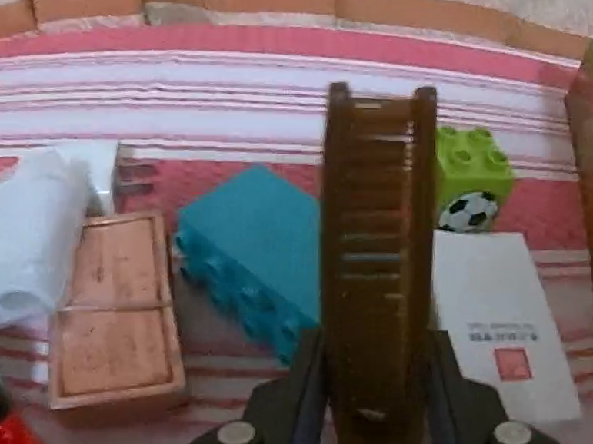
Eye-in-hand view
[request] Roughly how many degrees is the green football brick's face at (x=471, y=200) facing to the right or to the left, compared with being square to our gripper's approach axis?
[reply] To the right by 15°
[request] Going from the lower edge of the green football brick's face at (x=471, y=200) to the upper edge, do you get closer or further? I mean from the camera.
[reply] Closer
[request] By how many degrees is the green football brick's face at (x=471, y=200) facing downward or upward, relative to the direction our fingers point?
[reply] Downward by 29°
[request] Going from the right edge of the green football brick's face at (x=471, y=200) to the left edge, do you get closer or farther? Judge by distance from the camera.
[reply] Closer
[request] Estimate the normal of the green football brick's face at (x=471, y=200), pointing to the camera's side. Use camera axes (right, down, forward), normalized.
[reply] (0.11, 0.68, -0.73)
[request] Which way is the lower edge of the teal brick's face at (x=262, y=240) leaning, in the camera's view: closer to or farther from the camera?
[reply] Closer to the camera
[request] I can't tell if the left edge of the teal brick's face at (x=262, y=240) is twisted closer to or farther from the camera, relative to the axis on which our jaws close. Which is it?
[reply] Closer to the camera
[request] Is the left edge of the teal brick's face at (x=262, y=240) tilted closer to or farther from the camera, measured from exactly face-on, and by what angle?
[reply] 0°
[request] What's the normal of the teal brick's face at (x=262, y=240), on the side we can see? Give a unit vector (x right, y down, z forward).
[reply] (0.05, -0.70, -0.71)
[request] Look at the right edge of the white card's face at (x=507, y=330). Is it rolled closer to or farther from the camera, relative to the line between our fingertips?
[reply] Farther from the camera
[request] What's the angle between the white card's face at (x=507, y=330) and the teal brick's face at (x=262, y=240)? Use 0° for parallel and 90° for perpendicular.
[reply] 0°
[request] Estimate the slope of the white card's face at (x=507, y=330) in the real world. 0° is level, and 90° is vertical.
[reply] 1°
